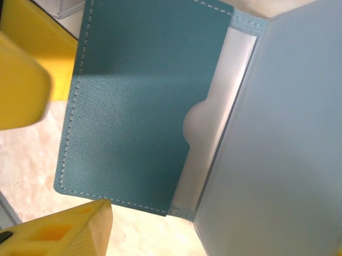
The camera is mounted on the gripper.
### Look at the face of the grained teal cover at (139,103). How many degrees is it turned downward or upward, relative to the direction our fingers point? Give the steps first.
Normal (right, down, forward): (0.08, 0.22, -0.97)
Fingers: (0.00, -0.42, 0.91)
Result: 12 deg up

